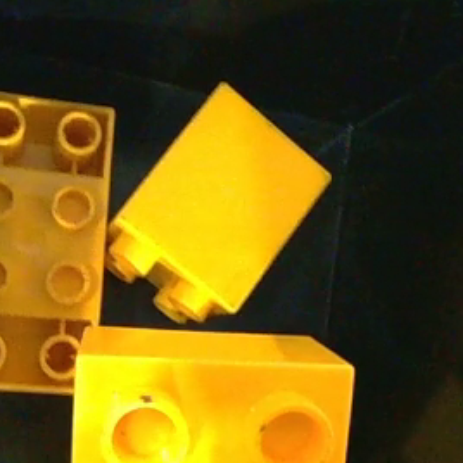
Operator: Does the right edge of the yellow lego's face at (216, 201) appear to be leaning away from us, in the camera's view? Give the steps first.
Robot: Normal (right, down, forward): (0.32, -0.15, -0.94)
Result: Yes
